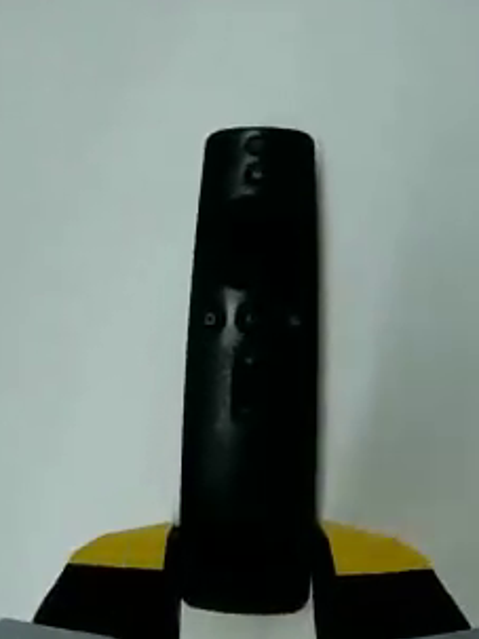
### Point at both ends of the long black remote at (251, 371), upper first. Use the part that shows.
(255, 128) and (248, 613)

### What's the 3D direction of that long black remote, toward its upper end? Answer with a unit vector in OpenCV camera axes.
(0.02, -0.98, 0.21)

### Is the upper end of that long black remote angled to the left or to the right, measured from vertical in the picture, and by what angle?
Right by 1°

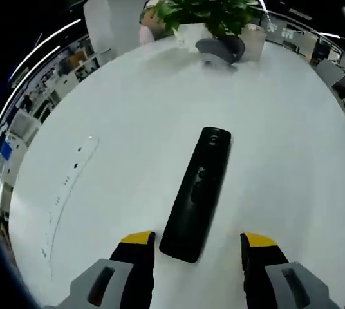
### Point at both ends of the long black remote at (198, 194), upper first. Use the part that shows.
(218, 128) and (176, 258)

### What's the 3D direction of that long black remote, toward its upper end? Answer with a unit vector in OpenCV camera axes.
(0.37, -0.83, 0.42)

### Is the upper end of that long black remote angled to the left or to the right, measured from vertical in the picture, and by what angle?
Right by 18°

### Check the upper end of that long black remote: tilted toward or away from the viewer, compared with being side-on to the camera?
Away

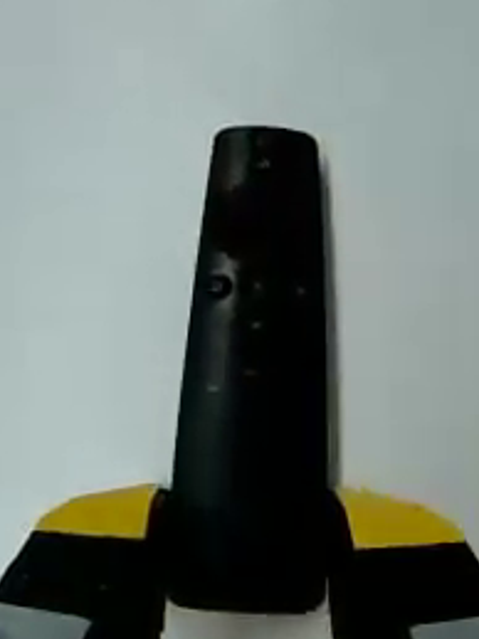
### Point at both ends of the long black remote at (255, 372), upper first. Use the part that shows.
(269, 130) and (239, 612)

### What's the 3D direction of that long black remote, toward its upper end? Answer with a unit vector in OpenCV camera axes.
(0.07, -0.90, 0.43)

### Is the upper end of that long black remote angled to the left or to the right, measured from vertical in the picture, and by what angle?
Right by 4°

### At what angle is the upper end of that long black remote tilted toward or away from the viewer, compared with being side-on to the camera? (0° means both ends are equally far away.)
Away by 25°

